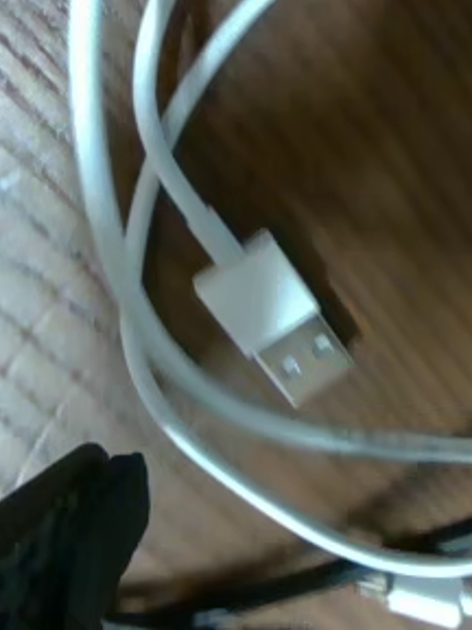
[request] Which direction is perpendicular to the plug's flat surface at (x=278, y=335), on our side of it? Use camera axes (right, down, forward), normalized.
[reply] (0.00, 0.49, -0.87)
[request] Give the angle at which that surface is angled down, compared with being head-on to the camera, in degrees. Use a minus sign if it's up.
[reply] 31
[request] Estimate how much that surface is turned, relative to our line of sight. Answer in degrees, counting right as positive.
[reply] 4
